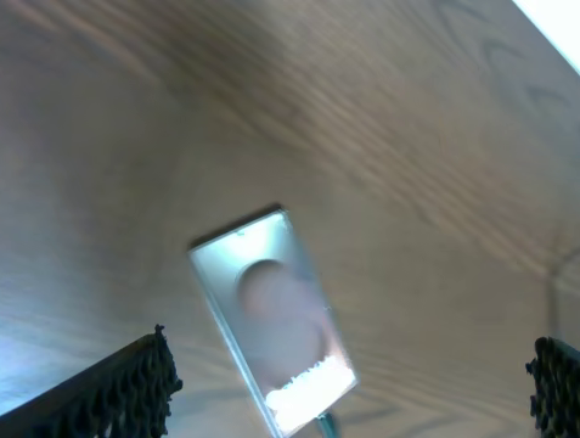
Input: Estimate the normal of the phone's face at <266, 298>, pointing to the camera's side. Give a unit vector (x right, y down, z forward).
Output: (0.36, 0.01, -0.93)
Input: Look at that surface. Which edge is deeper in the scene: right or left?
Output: the right edge
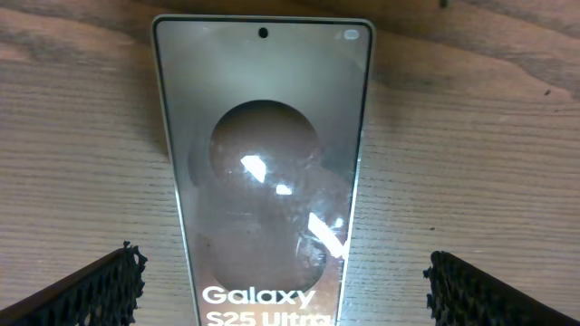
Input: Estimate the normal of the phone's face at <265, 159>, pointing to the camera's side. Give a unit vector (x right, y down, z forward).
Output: (0.01, 0.41, -0.91)
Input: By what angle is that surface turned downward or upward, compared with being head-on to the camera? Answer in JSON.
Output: {"direction": "down", "degrees": 23}
